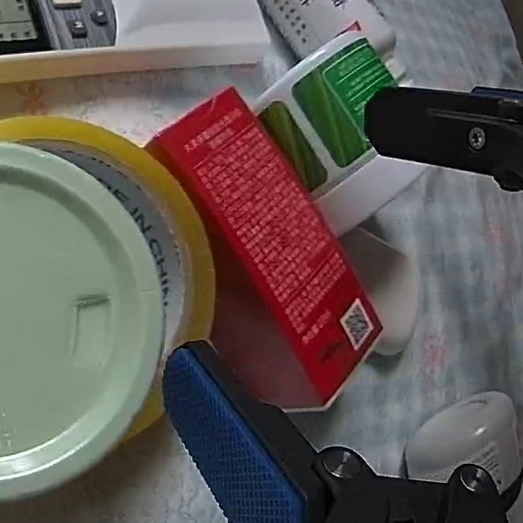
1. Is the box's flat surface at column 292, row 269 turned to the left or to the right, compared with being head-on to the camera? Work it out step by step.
Normal (right, down, forward): (0.55, -0.26, -0.79)
Result: to the right
